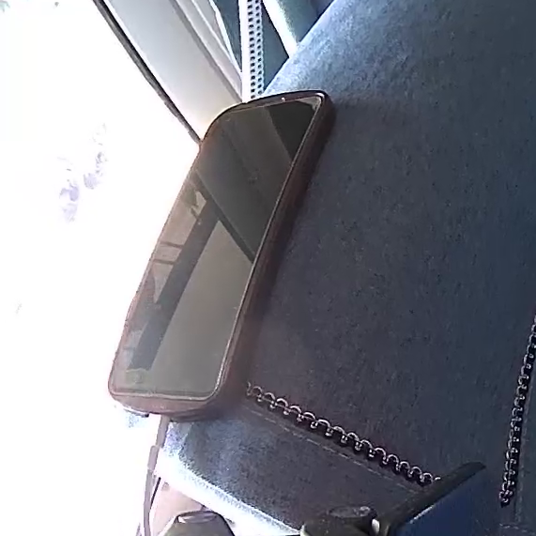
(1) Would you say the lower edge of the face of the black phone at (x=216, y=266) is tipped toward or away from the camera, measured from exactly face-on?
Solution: Toward the camera.
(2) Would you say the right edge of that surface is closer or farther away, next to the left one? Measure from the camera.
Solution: Closer.
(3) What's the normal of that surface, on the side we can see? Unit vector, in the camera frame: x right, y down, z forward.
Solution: [-0.47, -0.55, -0.68]
